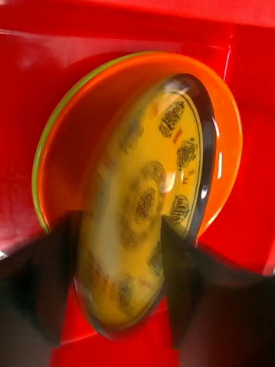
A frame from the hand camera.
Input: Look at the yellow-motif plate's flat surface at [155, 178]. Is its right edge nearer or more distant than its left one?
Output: more distant
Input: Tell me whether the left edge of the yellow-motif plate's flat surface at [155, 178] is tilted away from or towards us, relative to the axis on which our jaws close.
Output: towards us
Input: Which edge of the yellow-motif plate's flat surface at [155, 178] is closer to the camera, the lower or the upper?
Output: the upper edge
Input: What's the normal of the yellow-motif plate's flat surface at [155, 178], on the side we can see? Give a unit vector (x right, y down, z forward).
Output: [0.76, 0.17, -0.63]
